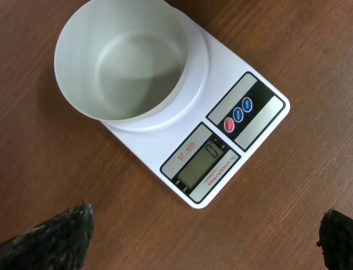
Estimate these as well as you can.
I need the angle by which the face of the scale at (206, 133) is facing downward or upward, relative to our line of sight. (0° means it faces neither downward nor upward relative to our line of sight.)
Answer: 4 degrees upward.
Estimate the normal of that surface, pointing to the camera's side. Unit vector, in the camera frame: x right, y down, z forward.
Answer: [-0.14, -0.07, -0.99]
